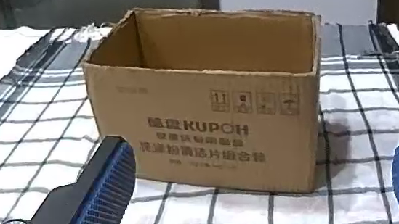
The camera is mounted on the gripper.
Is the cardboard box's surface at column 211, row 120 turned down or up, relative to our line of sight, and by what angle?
Down by 38 deg
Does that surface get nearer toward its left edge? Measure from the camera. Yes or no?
No
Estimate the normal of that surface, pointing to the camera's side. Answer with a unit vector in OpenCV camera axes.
x=-0.26, y=0.58, z=-0.77
